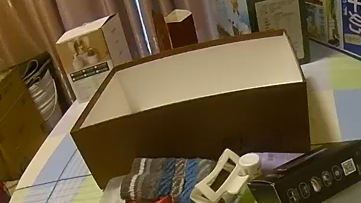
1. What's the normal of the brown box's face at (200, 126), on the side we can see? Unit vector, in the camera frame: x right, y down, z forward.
[-0.12, 0.47, -0.88]
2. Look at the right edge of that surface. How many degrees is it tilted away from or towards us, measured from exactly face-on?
towards by 5 deg
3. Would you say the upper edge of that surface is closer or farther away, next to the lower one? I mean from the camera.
closer
